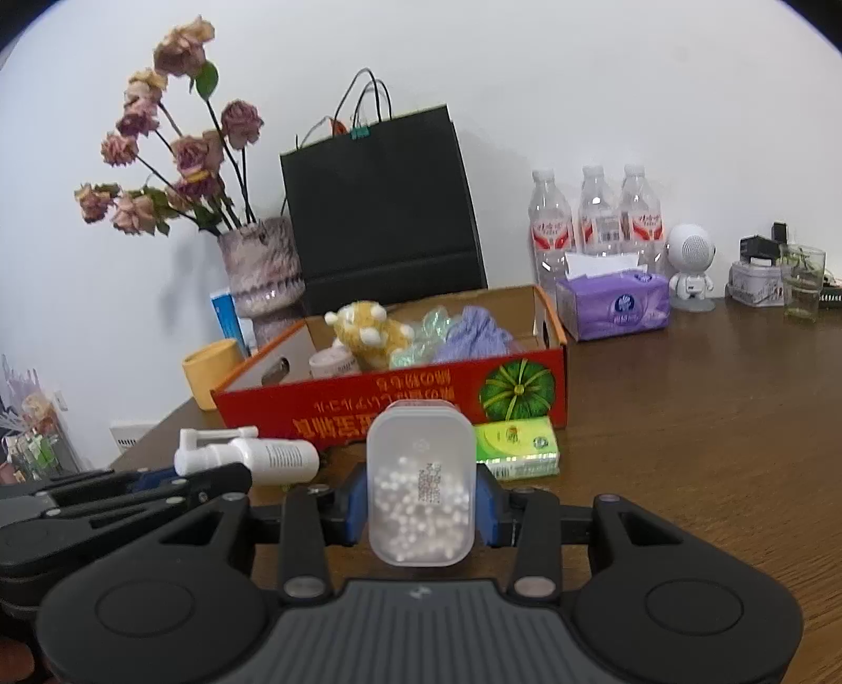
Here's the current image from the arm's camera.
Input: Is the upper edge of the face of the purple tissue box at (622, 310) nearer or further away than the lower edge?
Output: nearer
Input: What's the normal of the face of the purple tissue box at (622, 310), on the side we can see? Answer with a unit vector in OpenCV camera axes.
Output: (-0.07, 0.30, -0.95)
